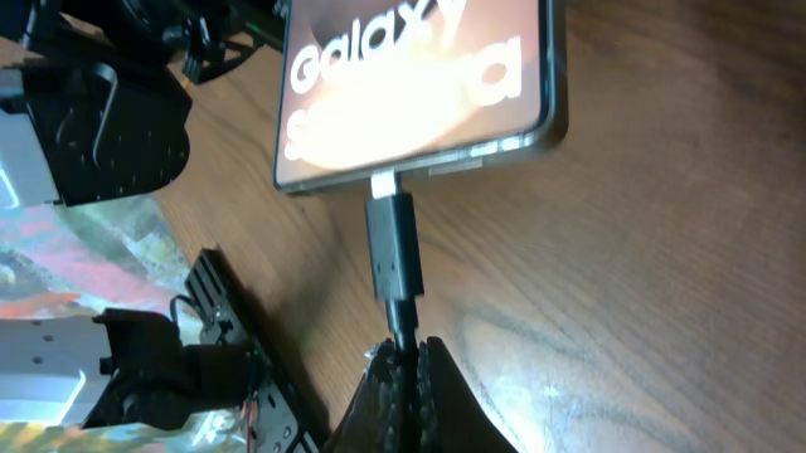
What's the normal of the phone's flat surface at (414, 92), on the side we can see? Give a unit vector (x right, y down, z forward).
[-0.61, -0.15, -0.78]
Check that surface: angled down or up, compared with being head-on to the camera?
up
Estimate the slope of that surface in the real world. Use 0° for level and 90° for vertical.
5 deg
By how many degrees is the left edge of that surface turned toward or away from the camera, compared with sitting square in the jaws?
38 deg away
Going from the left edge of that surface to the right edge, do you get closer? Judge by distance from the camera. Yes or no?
yes
